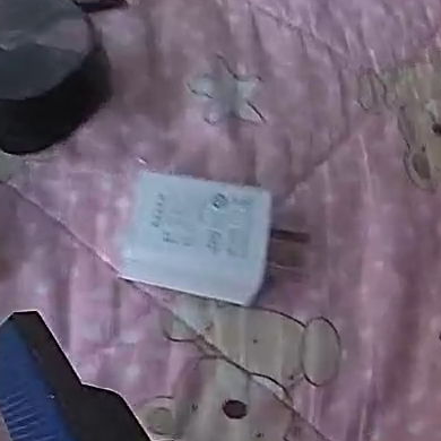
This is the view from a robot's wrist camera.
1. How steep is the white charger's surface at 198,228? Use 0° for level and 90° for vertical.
6 degrees
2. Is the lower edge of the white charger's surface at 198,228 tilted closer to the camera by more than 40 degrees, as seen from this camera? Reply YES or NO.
NO
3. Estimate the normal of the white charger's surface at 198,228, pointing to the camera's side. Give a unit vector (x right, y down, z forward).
x=0.11, y=-0.42, z=-0.90
